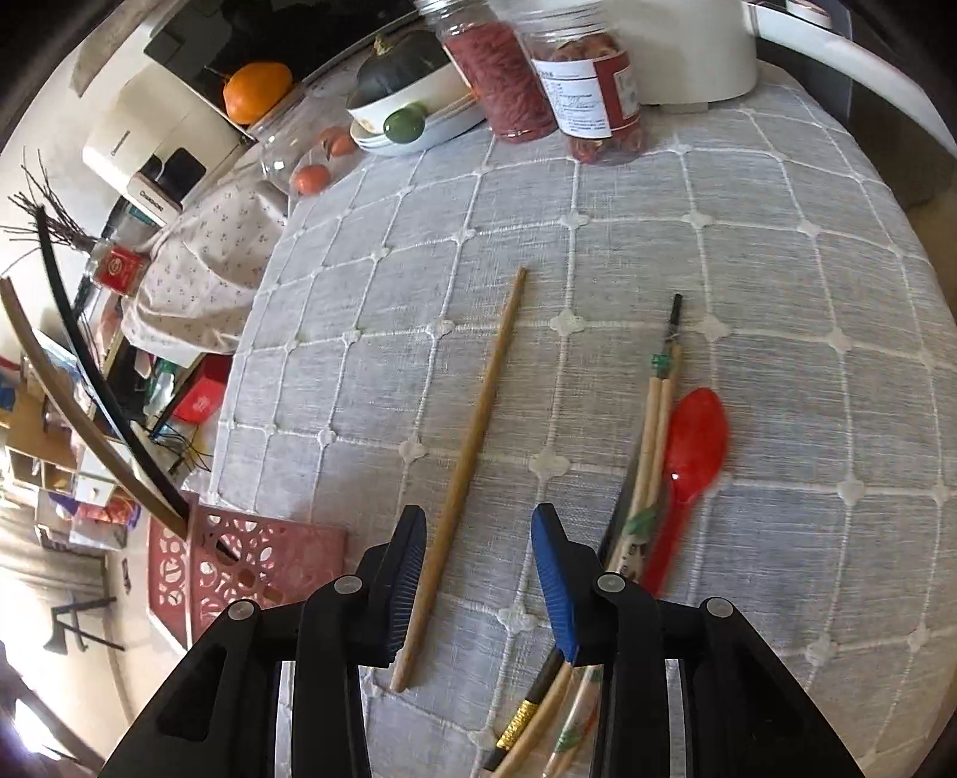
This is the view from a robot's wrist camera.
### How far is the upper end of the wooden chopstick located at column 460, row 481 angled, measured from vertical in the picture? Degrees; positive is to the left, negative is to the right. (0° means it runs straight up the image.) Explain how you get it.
Ends: upper column 524, row 268; lower column 397, row 692
Result: -17

